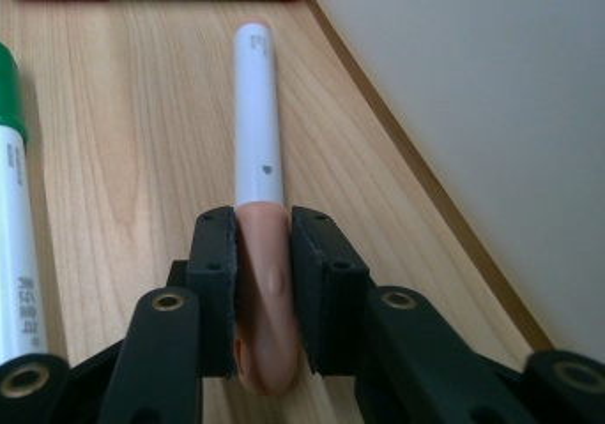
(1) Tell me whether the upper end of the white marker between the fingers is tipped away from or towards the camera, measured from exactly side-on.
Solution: away
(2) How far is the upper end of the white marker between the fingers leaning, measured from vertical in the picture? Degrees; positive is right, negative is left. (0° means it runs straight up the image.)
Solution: -3
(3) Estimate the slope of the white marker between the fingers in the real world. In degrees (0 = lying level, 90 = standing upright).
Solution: 1°
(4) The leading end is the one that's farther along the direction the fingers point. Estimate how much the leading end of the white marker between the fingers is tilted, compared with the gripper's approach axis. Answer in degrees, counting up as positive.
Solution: 43
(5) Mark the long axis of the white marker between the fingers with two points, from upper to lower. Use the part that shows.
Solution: (251, 22) and (269, 393)
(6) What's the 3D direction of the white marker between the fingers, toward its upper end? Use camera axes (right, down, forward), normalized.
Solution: [-0.09, -0.88, 0.47]
